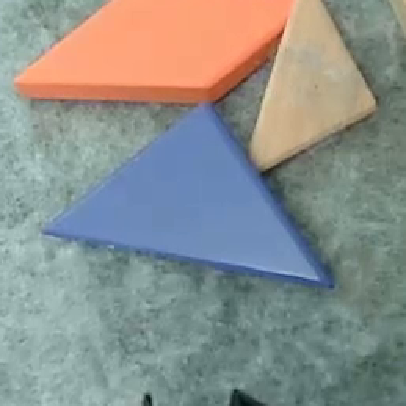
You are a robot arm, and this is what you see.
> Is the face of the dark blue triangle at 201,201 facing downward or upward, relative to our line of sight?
Up.
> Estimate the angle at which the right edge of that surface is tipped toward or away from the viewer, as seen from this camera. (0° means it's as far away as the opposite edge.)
Toward by 15 degrees.
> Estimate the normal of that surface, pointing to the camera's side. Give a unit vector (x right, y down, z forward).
(-0.25, -0.16, -0.95)
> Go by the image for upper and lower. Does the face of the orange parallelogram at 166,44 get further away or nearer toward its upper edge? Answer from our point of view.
Further away.
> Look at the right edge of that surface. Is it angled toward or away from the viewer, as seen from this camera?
Toward.
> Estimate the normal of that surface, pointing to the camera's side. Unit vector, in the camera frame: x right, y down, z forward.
(-0.18, -0.36, -0.91)
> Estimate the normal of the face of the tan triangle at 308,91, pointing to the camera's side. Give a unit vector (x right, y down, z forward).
(-0.06, -0.13, -0.99)
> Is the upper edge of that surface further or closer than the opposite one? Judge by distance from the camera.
Further.
